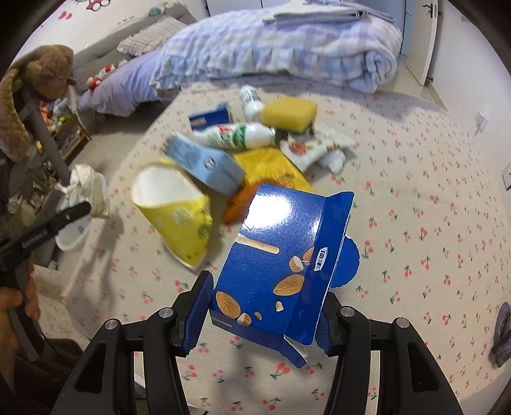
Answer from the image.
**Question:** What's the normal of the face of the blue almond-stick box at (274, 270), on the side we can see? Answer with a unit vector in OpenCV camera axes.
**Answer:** x=-0.26, y=-0.51, z=-0.82

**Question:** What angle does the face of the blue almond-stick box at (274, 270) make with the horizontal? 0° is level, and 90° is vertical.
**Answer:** 7 degrees

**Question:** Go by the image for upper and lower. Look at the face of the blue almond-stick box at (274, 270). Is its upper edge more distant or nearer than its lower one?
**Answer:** More distant

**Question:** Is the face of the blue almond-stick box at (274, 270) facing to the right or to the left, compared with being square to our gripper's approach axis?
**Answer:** To the left

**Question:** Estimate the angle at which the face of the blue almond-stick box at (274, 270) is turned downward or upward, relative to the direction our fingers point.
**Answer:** 42 degrees upward

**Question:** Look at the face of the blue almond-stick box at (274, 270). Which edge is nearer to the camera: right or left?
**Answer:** The right edge

